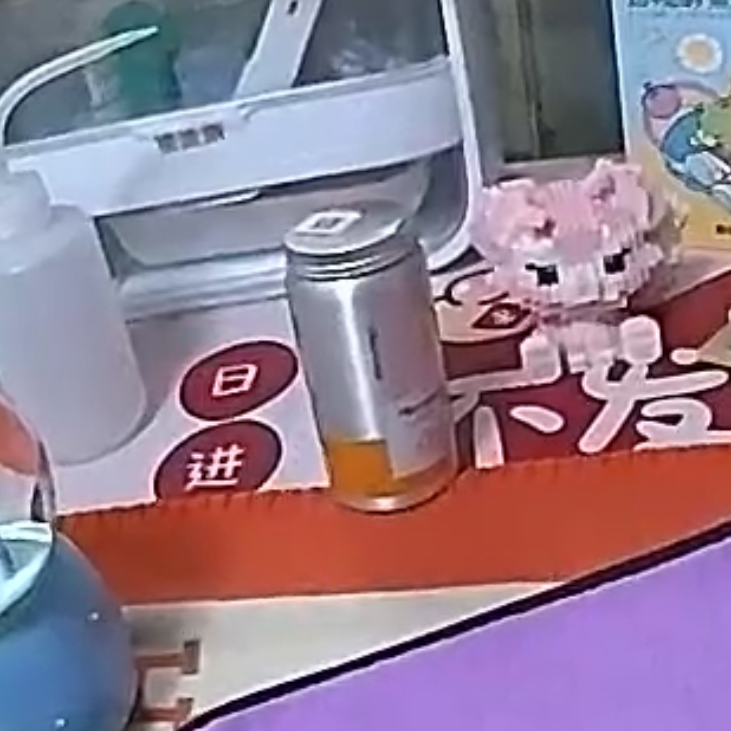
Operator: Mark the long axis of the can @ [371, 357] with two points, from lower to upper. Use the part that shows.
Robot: [405, 507] and [338, 206]
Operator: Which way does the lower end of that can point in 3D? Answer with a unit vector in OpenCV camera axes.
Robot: x=0.21, y=0.88, z=0.43
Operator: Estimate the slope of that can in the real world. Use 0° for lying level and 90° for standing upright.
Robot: 84°
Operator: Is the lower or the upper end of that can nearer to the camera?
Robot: upper
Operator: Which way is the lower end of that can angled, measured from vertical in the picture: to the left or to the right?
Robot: right
